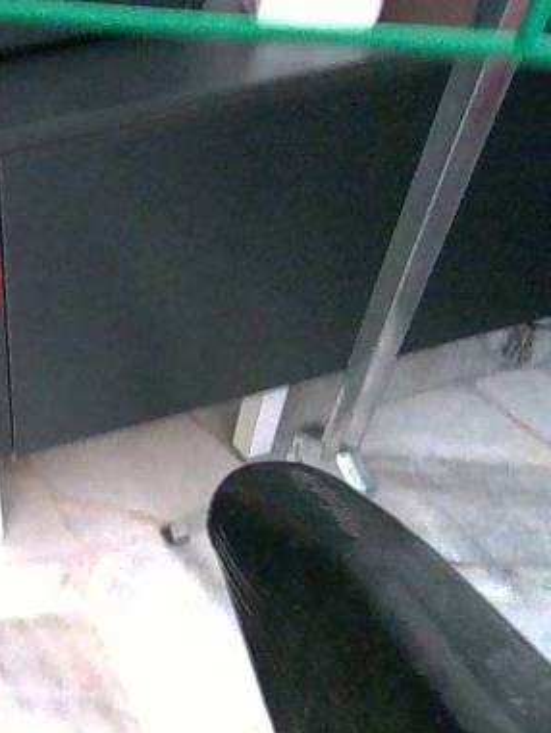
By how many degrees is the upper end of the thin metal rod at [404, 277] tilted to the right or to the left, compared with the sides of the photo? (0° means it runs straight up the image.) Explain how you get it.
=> Ends: upper [491, 59]; lower [333, 460]
Result: 21° right.
